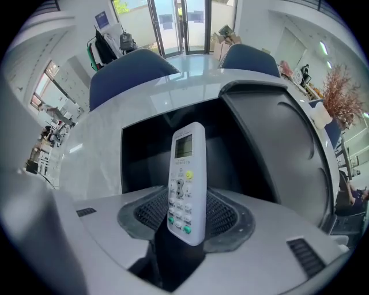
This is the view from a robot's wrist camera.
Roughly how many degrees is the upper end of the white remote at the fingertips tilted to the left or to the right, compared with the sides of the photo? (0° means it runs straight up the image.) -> 3 degrees right.
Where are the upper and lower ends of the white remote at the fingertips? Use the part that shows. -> 189,122 and 183,245
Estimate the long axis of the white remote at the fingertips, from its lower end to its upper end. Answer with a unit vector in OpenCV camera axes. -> [0.05, -0.97, 0.25]
